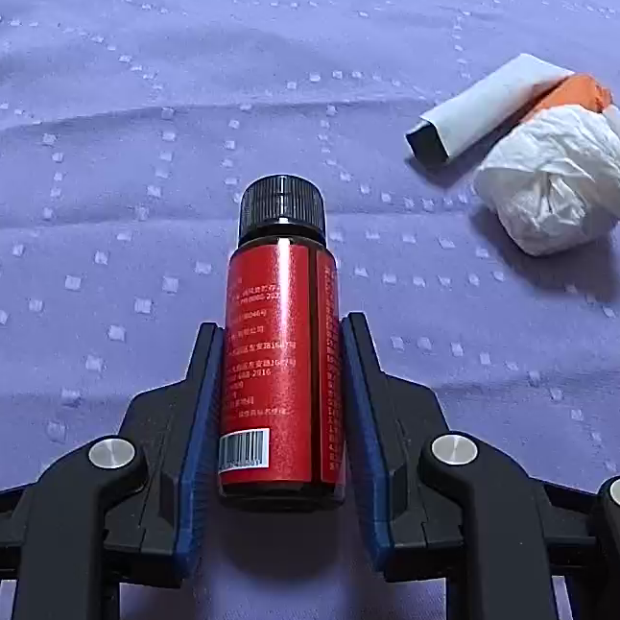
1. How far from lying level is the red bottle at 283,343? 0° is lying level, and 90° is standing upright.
4 deg
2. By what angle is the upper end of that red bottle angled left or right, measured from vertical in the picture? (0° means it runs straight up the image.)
right by 1 deg
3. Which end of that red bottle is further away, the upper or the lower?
the upper end
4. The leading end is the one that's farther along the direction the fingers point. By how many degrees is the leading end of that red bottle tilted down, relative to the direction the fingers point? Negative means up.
-37
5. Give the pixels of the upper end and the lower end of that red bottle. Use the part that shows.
285,175 and 280,510
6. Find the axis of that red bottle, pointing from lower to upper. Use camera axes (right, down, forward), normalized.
(-0.01, -0.90, 0.44)
